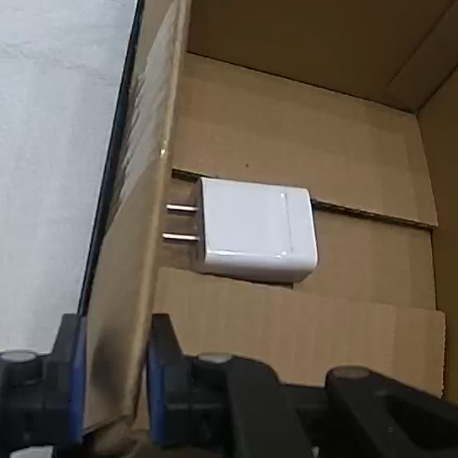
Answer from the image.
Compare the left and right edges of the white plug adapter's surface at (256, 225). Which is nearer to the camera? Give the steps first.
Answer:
Normal (right, down, forward): (0.31, -0.43, -0.85)
Result: Left
